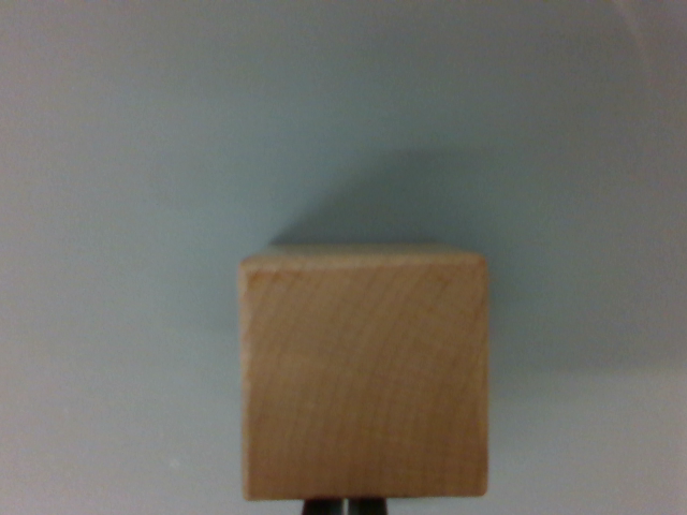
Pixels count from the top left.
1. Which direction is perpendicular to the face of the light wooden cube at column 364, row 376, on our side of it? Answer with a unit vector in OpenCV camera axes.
x=0.01, y=0.08, z=-1.00
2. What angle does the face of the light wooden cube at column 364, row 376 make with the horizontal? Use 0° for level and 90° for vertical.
1 degree
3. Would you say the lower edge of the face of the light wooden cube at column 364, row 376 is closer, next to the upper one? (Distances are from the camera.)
no
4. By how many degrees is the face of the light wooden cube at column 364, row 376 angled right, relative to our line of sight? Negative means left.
2
